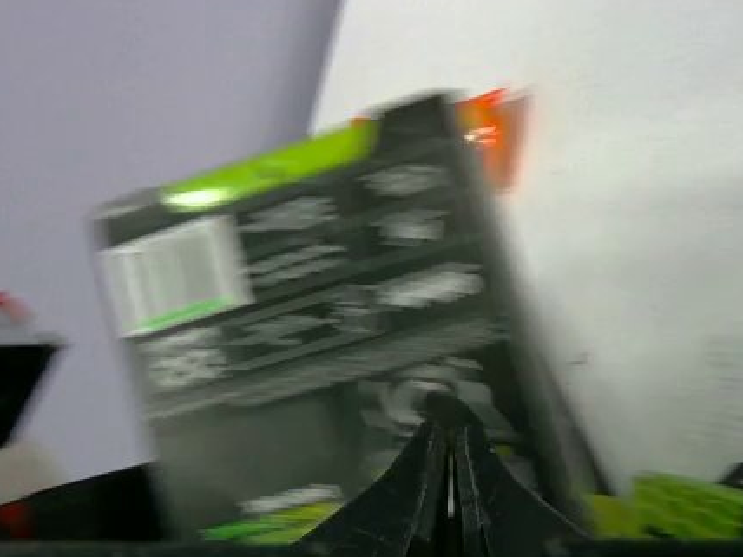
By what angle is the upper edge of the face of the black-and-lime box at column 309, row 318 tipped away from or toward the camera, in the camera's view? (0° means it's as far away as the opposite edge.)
3° away from the camera.

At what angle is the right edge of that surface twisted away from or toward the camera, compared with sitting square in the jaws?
10° toward the camera.

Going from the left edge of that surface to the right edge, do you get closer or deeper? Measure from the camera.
Closer.

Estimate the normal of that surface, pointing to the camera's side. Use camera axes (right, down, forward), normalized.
[-0.29, -0.10, -0.95]

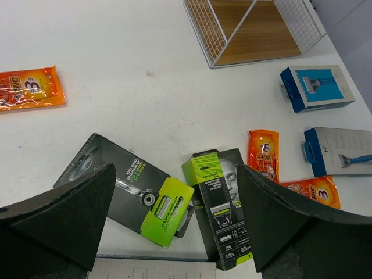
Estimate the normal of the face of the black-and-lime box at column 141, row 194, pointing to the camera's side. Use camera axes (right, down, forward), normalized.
[0.32, -0.32, -0.89]

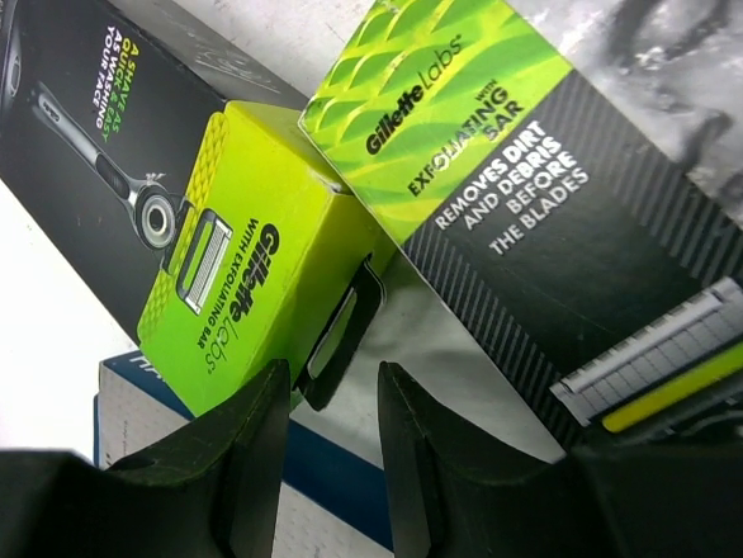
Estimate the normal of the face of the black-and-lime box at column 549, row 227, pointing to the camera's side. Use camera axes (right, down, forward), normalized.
[-0.53, 0.13, -0.84]

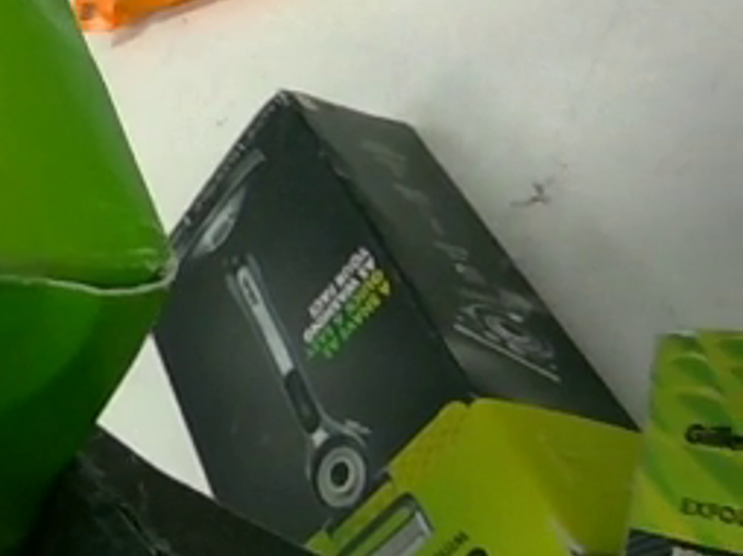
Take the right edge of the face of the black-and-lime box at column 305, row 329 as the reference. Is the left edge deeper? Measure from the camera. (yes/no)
Yes.

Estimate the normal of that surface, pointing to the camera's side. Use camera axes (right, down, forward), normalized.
[-0.72, -0.20, -0.66]

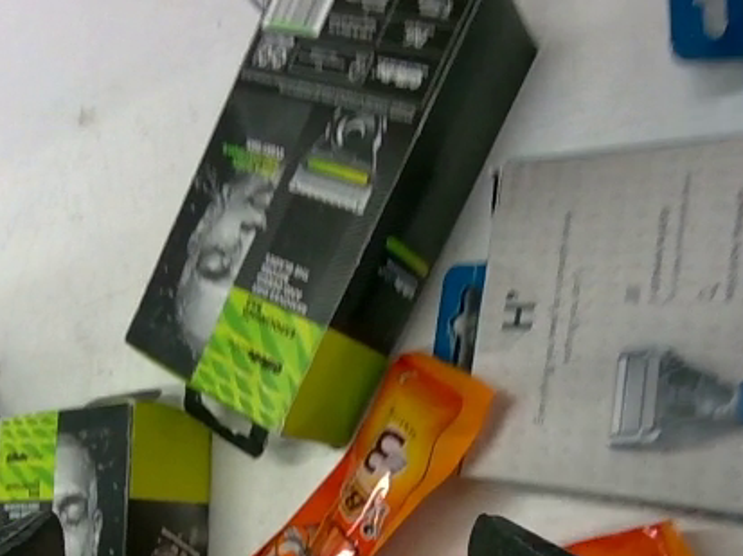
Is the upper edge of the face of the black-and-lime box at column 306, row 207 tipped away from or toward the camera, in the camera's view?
Away from the camera.

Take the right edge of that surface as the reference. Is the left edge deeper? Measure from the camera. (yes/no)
Yes.

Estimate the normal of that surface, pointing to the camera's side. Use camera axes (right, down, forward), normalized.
[-0.44, -0.30, -0.85]

